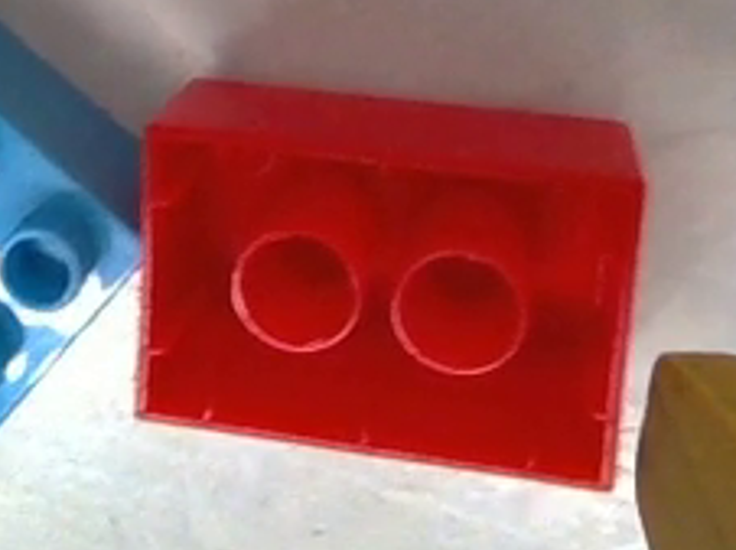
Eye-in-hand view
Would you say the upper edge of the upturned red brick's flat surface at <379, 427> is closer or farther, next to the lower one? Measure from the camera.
Closer

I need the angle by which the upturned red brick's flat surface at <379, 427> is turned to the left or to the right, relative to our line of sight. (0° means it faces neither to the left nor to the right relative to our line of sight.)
8 deg left

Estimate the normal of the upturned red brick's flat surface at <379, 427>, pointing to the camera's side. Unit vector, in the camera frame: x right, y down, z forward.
(-0.13, 0.35, -0.93)

